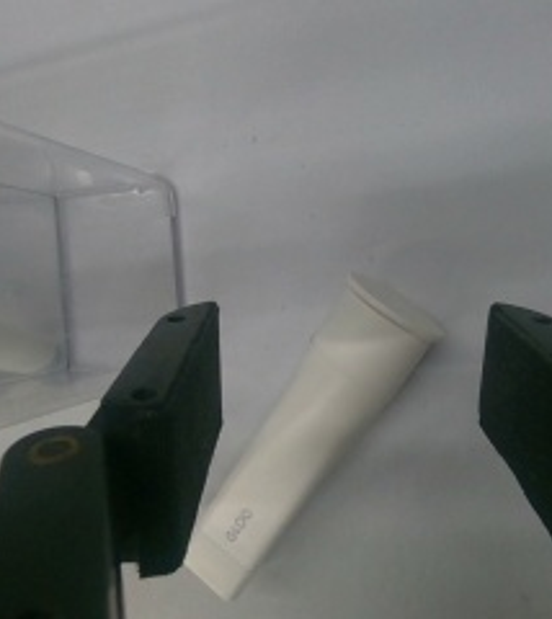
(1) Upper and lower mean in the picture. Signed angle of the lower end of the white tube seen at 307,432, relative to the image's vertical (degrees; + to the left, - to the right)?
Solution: 36
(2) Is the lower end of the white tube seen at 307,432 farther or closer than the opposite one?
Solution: farther
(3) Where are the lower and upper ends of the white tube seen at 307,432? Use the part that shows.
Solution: 201,581 and 404,296
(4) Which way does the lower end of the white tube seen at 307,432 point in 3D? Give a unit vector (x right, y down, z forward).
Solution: x=-0.52, y=0.81, z=0.27
